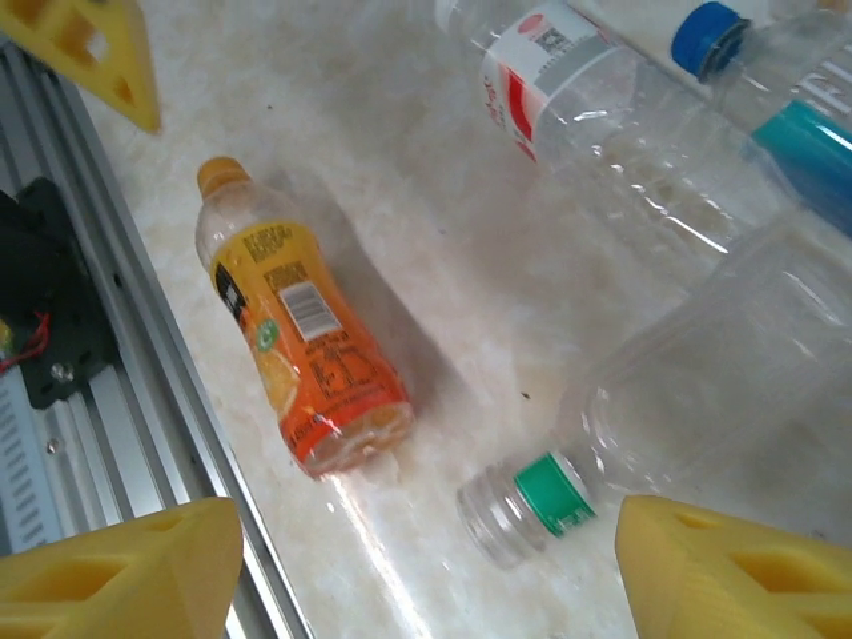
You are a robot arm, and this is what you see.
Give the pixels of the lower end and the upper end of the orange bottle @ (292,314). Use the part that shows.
(362,461) and (218,156)
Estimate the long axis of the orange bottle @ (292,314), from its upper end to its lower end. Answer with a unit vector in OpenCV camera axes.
[0.47, 0.76, -0.45]
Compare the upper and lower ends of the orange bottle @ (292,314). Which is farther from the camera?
upper
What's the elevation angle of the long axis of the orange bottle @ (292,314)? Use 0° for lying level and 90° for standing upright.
1°
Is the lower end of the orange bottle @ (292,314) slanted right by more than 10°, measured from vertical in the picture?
yes
